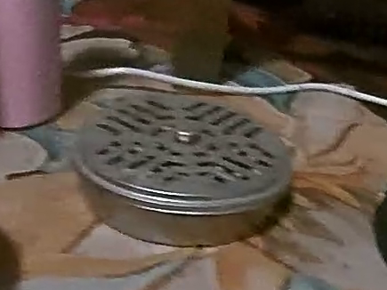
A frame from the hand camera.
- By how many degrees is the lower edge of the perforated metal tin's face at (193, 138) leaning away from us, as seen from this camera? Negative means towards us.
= -59
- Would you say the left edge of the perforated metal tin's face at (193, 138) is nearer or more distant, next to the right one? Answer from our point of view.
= nearer
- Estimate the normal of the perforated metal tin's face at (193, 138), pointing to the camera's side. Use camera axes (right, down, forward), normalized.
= [0.12, -0.85, -0.52]
